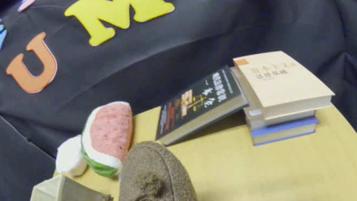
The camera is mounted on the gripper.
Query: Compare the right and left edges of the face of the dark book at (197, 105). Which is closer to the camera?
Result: right
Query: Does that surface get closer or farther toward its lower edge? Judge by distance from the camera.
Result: closer
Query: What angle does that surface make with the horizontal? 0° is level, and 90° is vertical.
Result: 19°
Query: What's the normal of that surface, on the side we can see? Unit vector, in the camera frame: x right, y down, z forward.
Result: (-0.68, -0.59, -0.43)
